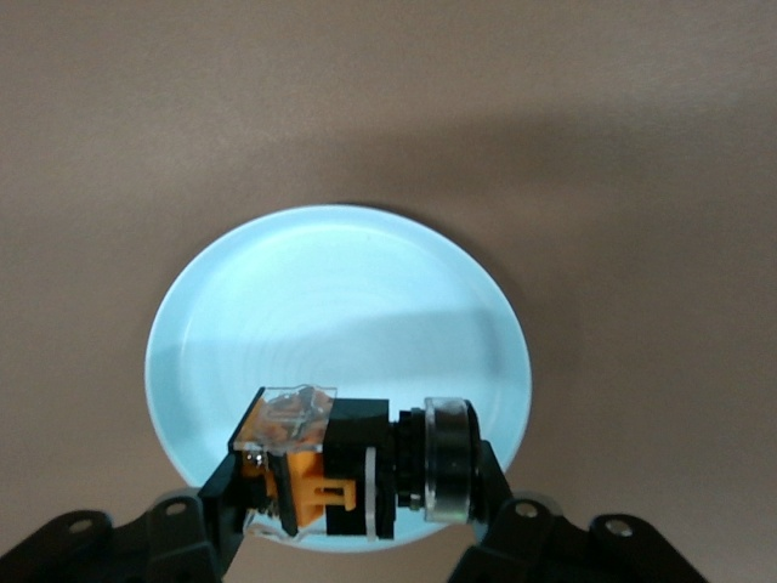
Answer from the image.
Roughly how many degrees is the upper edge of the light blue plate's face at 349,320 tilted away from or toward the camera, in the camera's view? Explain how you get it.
Normal (right, down, forward): x=-0.03, y=0.29, z=-0.96
Result: 20° toward
